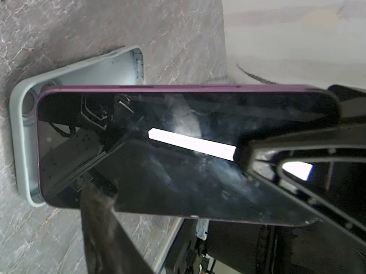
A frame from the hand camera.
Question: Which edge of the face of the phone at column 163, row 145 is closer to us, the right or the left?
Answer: the left edge

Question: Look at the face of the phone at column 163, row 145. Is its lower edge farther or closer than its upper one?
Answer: farther

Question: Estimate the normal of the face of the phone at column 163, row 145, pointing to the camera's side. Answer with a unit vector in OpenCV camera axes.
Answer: (0.38, 0.42, -0.82)

